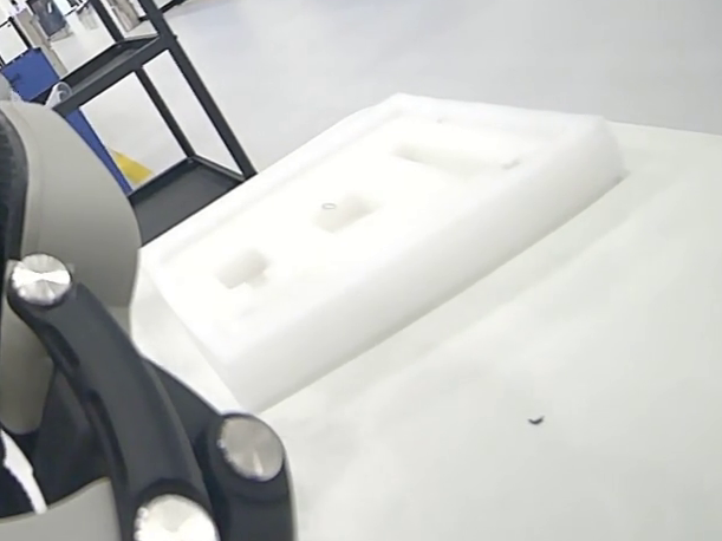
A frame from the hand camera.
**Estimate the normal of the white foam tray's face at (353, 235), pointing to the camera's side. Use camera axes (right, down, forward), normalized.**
[-0.36, -0.77, -0.53]

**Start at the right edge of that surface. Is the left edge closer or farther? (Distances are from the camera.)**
farther

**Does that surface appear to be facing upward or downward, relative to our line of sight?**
up

